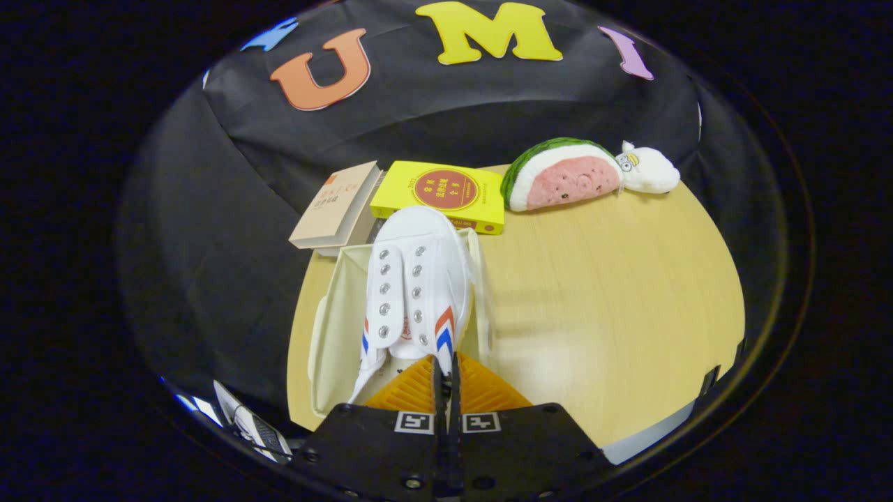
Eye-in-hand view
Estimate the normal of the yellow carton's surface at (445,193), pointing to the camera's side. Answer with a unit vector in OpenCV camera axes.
[0.05, -0.48, -0.88]
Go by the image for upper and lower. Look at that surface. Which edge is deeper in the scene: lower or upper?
The upper edge.
